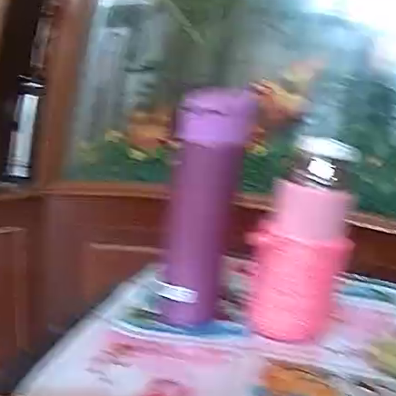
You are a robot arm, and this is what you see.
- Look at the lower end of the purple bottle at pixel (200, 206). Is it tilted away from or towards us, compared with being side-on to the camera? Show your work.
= Ends: lower (184, 326); upper (225, 88)
Axis, upper to lower (right, down, forward): x=-0.12, y=0.98, z=0.15
Result: away from us
